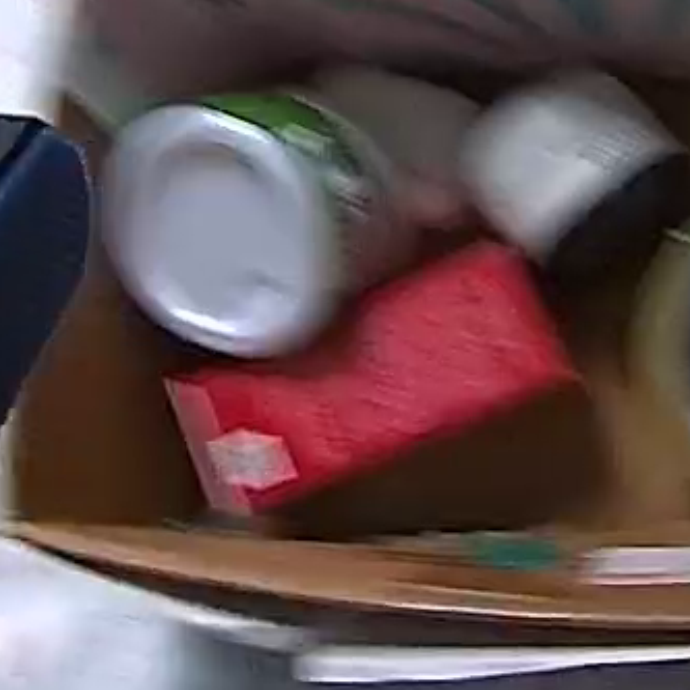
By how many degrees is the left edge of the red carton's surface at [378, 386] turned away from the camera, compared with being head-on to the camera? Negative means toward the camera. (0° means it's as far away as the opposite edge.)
17
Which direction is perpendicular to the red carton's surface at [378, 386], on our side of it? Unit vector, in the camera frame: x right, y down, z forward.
x=-0.32, y=-0.10, z=-0.94
